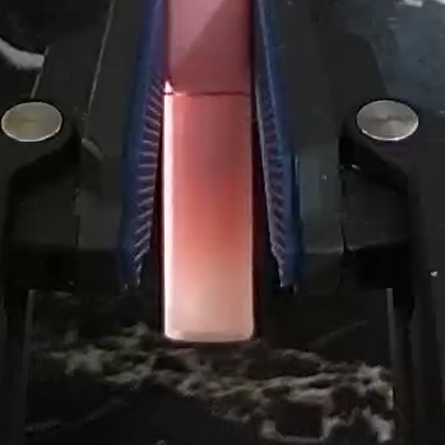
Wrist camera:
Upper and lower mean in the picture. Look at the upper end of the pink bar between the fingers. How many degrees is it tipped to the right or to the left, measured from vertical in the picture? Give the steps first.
Ends: upper column 211, row 91; lower column 209, row 342
Result: 0 degrees
